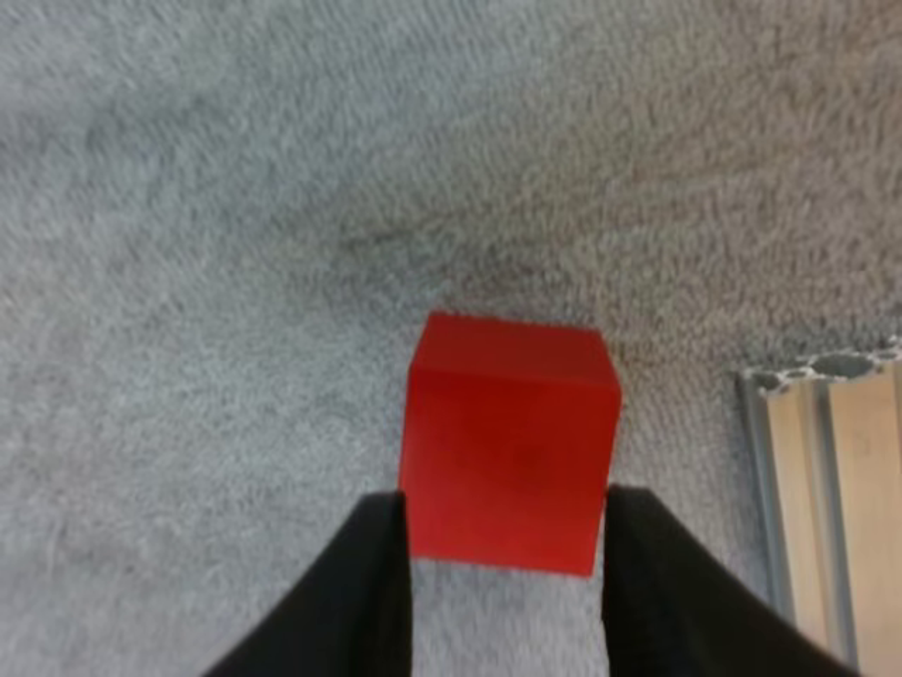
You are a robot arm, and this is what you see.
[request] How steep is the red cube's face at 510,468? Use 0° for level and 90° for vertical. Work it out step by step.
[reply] Normal (right, down, forward): [-0.05, 0.25, -0.97]
Up: [-0.03, 0.27, -0.96]
Result: 2°.
